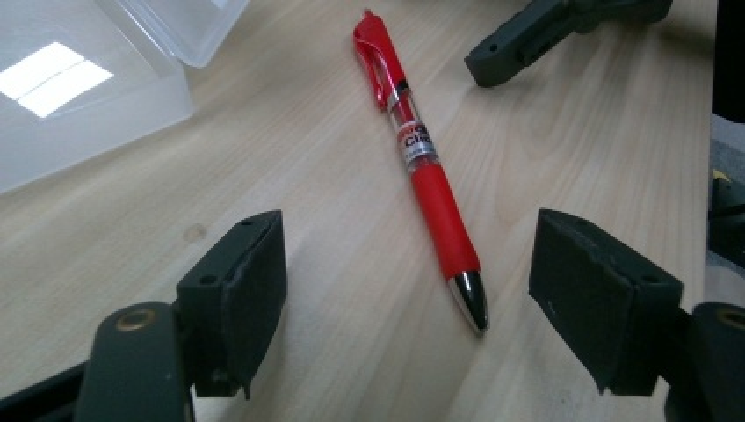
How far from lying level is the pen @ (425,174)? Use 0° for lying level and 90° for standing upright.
0 degrees
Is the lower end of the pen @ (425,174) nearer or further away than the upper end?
Nearer
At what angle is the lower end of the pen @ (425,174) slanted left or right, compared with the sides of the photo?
Right by 21 degrees
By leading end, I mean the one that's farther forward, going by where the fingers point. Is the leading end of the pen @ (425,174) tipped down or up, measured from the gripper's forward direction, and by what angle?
Up by 42 degrees
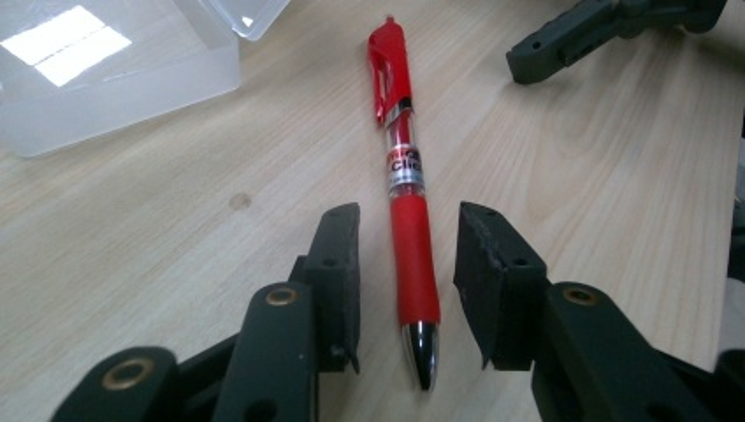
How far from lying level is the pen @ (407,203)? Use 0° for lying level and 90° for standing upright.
1 degree
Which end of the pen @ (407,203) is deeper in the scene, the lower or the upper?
The upper end
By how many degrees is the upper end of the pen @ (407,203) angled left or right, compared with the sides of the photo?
Left by 7 degrees
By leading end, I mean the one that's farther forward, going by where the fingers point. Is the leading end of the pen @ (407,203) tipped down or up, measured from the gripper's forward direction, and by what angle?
Up by 43 degrees
